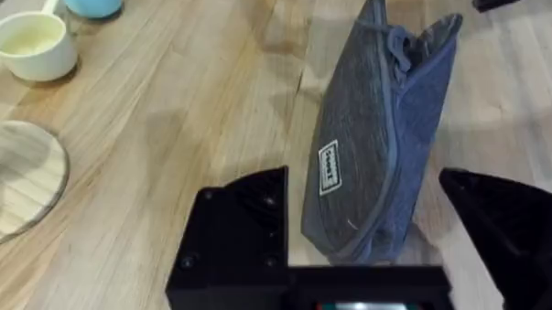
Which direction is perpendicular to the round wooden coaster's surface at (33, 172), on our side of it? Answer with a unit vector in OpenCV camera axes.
[0.11, -0.50, -0.86]
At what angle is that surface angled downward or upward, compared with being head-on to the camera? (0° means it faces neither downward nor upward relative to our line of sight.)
31° up
